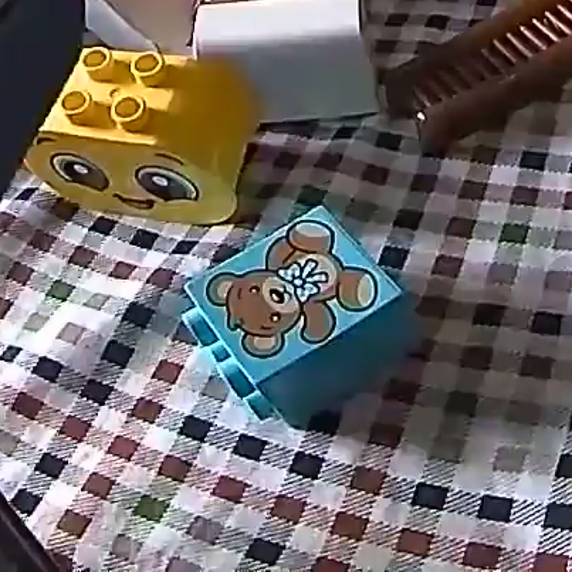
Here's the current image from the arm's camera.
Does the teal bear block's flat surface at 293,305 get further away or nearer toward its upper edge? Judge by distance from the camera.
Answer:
Further away.
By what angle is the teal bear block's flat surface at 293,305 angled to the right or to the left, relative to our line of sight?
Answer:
Left by 15 degrees.
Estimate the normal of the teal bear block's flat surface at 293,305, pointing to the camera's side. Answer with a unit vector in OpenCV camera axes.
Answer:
(-0.23, -0.45, -0.86)
